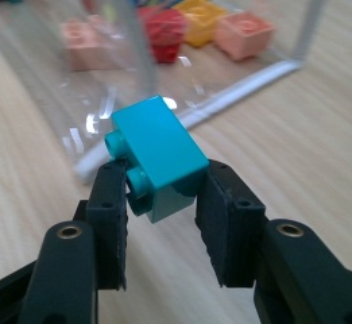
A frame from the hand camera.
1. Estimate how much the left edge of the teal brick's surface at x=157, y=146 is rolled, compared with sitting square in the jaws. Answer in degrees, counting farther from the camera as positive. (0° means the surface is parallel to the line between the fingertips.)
1
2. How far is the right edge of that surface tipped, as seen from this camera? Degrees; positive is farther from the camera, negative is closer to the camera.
3
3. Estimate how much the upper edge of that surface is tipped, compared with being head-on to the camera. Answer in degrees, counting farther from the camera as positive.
33
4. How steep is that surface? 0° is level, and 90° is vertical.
7 degrees
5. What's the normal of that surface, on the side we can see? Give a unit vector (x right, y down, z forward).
x=0.10, y=-0.50, z=-0.86
